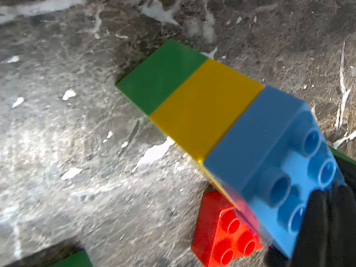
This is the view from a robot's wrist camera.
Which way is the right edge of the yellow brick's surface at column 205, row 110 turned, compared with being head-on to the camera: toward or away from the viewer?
toward
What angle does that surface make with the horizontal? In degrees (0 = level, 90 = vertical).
88 deg
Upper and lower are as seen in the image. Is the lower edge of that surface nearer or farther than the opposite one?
nearer
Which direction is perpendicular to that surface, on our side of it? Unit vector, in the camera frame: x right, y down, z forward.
(-0.63, -0.53, -0.57)
